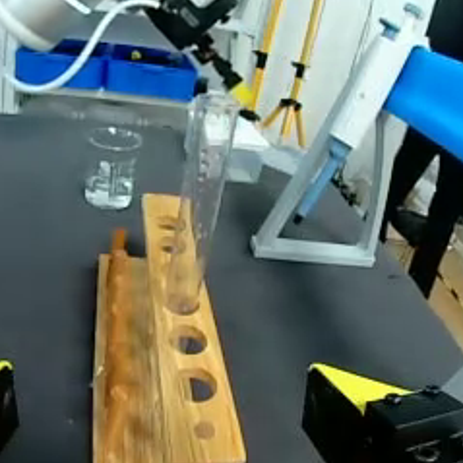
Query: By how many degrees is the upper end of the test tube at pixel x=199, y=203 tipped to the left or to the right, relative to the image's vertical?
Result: 10° right
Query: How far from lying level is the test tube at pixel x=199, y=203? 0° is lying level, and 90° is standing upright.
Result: 87°
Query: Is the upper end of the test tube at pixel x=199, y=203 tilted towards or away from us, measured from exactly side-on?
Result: towards
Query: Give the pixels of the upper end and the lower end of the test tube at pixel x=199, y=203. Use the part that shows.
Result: x=217, y=92 and x=178, y=313
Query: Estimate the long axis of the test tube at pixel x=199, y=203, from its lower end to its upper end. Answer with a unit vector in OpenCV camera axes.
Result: (0.20, -0.83, -0.53)
